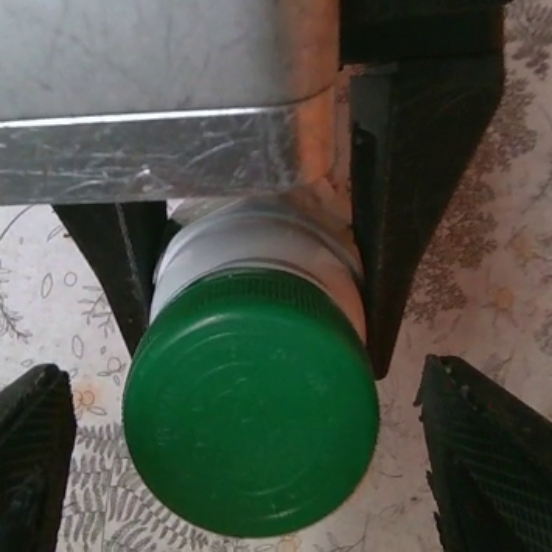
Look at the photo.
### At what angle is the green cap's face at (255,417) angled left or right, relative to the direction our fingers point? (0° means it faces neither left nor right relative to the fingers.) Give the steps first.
Normal (right, down, forward): x=0.03, y=0.28, z=-0.96
Fingers: x=-0.05, y=-0.58, z=0.81
Result: left by 2 degrees

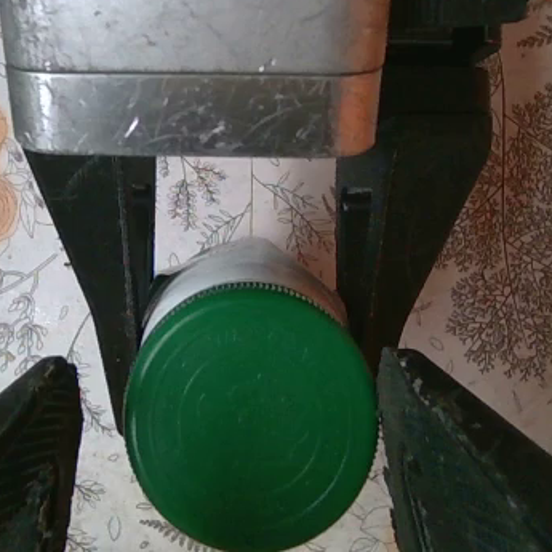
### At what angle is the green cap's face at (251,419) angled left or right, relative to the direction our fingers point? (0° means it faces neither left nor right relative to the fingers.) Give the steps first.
Normal (right, down, forward): x=0.09, y=0.08, z=-0.99
Fingers: x=-0.08, y=-0.59, z=0.80
Result: 0 degrees

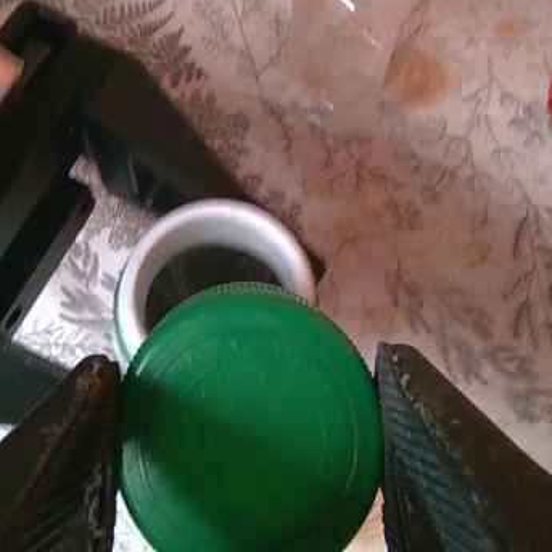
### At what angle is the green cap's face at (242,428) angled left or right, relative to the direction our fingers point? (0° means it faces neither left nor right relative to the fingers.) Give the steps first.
Normal (right, down, forward): x=0.06, y=-0.06, z=-1.00
Fingers: x=-0.05, y=-0.59, z=0.80
Result: 0 degrees

